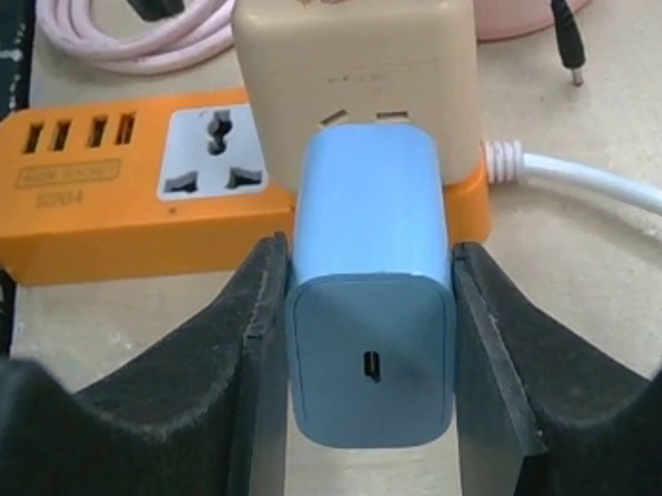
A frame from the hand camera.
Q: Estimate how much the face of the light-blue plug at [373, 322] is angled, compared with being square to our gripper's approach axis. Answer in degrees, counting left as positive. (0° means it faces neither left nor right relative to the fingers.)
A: 0
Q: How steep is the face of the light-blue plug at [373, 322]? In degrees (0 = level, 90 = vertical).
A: 69 deg
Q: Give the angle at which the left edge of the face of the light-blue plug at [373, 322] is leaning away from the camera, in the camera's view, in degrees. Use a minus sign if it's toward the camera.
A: 1
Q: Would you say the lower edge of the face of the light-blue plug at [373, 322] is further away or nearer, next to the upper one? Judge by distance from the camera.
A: further away
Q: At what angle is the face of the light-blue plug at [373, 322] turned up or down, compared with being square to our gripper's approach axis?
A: up by 18 deg
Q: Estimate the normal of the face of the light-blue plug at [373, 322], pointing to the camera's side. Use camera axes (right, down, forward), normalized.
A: x=-0.06, y=0.64, z=-0.77
